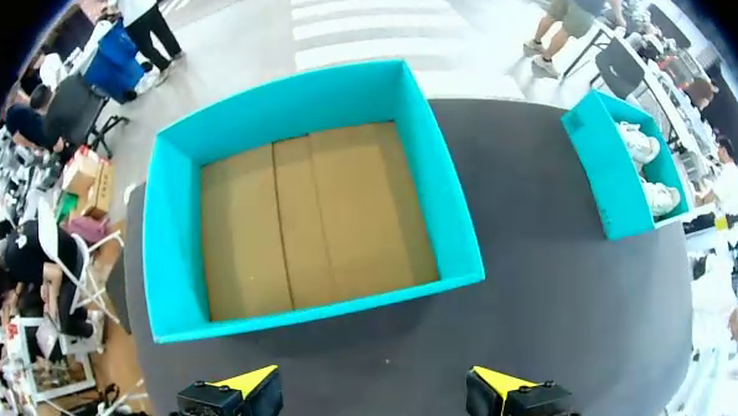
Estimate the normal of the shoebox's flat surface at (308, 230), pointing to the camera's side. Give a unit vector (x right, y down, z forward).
(0.01, -0.32, -0.95)
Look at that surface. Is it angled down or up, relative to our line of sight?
Up
